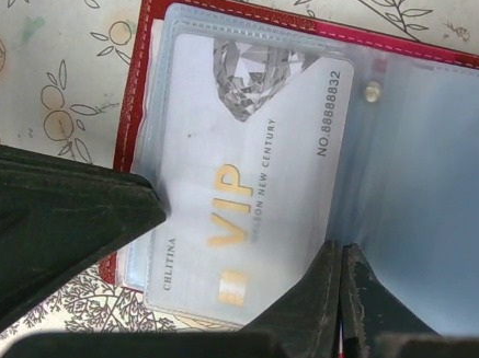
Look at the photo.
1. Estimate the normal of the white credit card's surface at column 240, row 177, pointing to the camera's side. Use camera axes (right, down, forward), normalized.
[-0.38, 0.17, -0.91]
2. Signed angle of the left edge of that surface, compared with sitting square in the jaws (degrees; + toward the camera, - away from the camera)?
-10
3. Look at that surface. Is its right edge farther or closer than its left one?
Closer.
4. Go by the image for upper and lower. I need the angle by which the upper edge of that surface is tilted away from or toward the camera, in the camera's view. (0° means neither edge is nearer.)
11 deg toward the camera.
